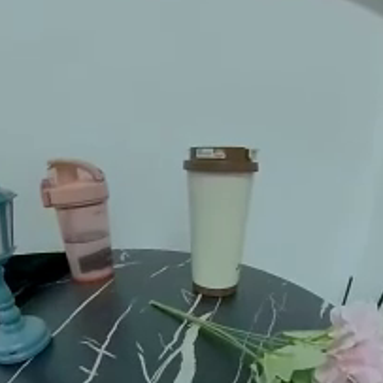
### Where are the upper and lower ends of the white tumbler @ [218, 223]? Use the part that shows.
[222, 146] and [213, 295]

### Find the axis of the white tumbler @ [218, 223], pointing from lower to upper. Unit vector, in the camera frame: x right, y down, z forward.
[0.01, -0.98, -0.21]

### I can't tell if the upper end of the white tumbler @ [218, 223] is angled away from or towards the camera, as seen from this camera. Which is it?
Towards

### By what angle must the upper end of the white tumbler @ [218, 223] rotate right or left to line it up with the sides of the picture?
Turn it 3° left

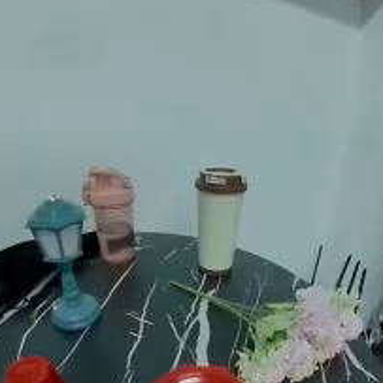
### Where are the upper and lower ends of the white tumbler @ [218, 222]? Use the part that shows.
[220, 168] and [214, 276]

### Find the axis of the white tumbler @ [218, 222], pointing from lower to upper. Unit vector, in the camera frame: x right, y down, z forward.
[0.00, -0.94, -0.33]

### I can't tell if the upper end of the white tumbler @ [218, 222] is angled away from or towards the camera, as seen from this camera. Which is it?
Towards

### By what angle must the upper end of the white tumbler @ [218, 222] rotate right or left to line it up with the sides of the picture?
Turn it 3° left

